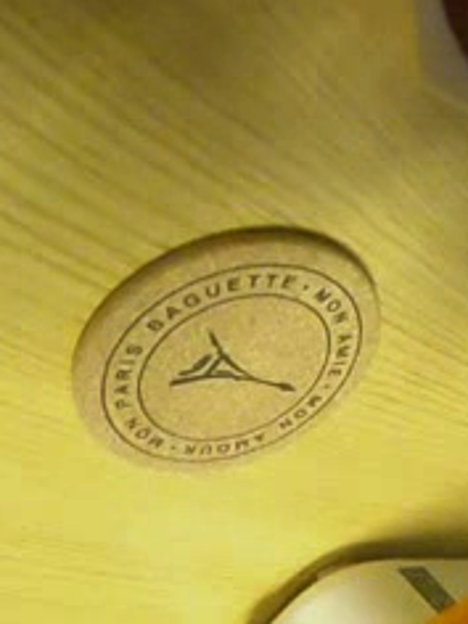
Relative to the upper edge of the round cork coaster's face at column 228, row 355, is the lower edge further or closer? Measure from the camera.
Further
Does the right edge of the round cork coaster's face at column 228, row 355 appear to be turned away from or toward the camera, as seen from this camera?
Away from the camera
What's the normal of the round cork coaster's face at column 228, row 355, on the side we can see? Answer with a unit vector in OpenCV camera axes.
x=0.39, y=0.63, z=-0.67
